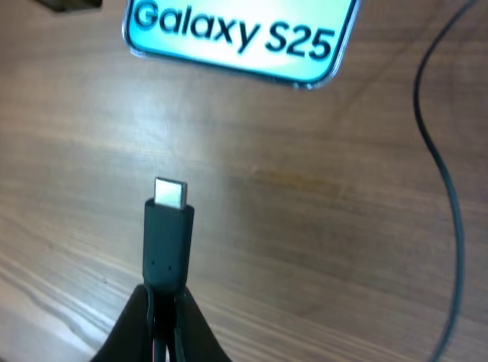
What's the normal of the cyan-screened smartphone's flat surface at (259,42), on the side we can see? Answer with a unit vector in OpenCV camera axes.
(0.00, 0.08, -1.00)

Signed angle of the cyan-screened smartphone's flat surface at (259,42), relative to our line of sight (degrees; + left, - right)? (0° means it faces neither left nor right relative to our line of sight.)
-1

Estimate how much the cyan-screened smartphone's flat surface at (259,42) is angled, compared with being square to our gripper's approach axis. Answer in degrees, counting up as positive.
20

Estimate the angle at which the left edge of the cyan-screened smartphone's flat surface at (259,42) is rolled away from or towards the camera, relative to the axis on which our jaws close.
away by 14°

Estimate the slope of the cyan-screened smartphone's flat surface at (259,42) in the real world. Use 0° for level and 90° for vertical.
16°

